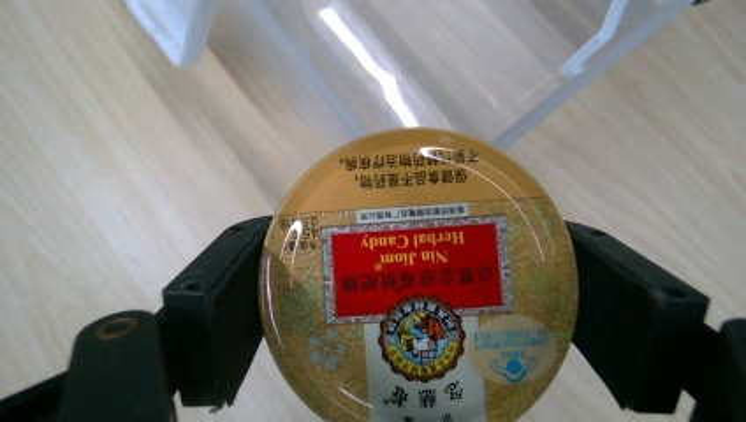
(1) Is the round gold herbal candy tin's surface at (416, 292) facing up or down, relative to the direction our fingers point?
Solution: Up
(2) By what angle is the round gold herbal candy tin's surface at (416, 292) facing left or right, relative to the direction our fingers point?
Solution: 2° left
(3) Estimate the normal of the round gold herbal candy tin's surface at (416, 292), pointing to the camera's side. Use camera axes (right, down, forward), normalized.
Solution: (-0.02, -0.08, -1.00)
